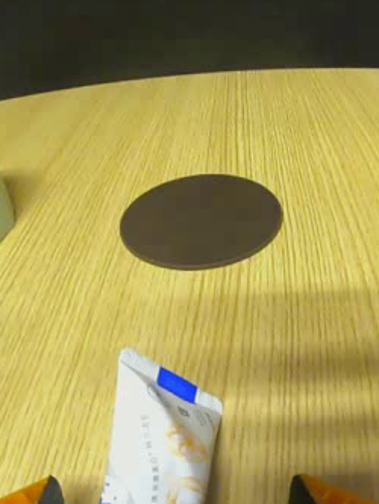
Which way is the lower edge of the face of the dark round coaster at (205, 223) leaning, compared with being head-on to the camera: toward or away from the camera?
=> Toward the camera.
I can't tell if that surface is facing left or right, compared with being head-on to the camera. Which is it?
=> Left.
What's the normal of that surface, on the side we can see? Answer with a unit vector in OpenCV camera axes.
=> x=-0.13, y=-0.73, z=-0.67
